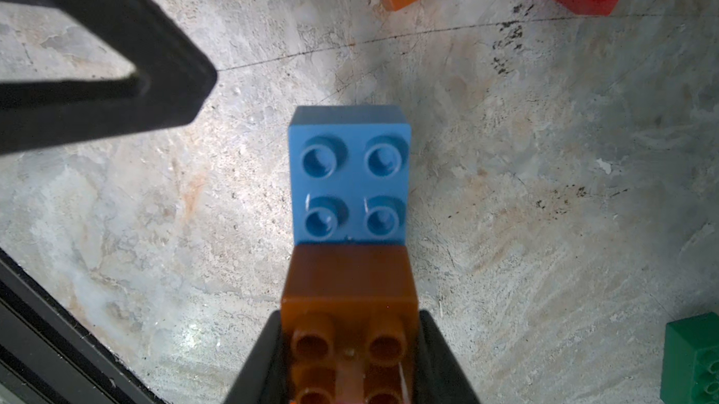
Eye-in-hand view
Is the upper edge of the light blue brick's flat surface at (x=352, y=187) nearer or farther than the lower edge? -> nearer
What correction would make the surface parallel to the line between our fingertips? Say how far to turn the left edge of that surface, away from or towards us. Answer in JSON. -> {"turn": "towards", "degrees": 1}
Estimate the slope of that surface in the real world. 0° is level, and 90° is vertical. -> 9 degrees
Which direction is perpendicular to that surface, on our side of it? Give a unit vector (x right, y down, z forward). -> x=0.02, y=0.39, z=-0.92
